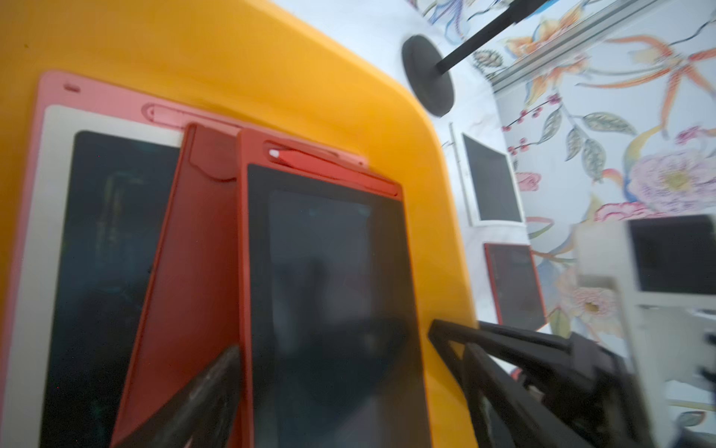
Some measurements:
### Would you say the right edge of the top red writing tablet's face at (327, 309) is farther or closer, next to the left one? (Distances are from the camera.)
Farther

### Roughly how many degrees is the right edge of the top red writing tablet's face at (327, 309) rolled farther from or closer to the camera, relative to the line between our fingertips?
Farther by 44 degrees

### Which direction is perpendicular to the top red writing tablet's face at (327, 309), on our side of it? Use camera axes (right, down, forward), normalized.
(0.70, -0.22, -0.68)

